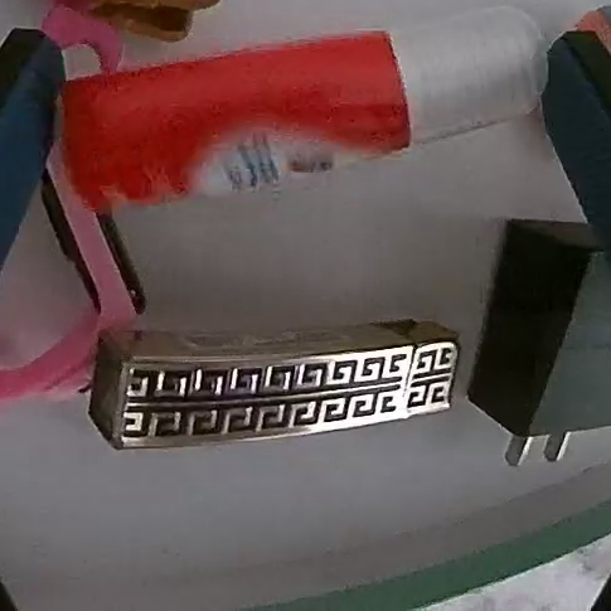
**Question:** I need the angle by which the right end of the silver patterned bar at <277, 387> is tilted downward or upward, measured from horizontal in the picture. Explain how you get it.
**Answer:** Ends: right <462, 358>; left <89, 396>
Result: 6° up.

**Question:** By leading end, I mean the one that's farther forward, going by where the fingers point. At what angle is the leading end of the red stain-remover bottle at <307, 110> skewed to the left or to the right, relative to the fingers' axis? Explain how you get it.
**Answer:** Ends: right <545, 46>; left <65, 156>
Axis, left to right (right, down, forward): x=0.96, y=-0.26, z=0.12
Fingers: x=-0.02, y=-0.76, z=0.64
Result: 75° right.

